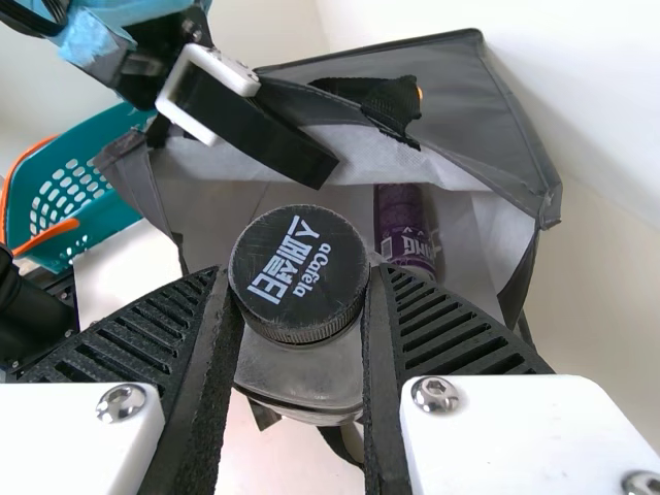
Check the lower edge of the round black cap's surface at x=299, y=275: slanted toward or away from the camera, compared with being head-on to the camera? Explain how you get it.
Normal (right, down, forward): x=-0.03, y=-0.42, z=-0.91
Result: Toward.
